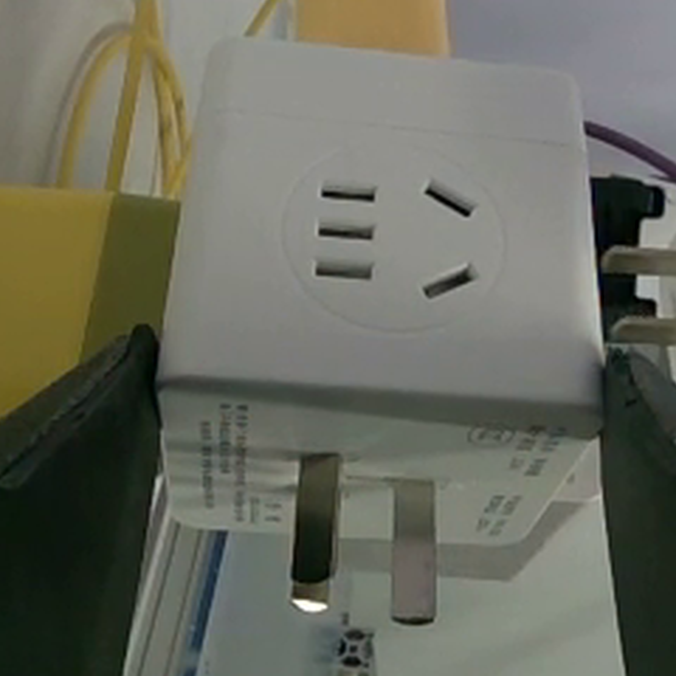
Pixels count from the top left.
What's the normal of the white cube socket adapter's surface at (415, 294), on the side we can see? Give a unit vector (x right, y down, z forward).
[0.06, -0.45, -0.89]
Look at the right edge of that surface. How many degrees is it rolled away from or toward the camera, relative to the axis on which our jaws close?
8 degrees away
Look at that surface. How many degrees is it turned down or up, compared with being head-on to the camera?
29 degrees up
